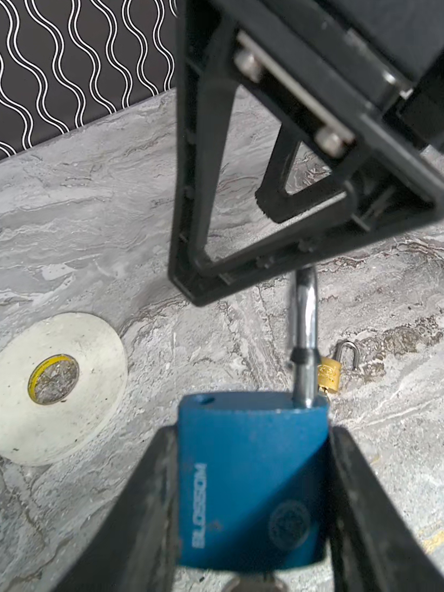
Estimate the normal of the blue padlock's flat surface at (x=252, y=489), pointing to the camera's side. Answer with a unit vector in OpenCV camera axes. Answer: x=-0.11, y=0.01, z=-0.99
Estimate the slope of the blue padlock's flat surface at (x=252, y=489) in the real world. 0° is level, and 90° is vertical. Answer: 33°
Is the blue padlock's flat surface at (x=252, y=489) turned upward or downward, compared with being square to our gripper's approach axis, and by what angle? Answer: up by 33°
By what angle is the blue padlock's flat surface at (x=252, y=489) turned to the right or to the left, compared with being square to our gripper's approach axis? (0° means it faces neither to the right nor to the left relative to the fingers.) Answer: left by 2°
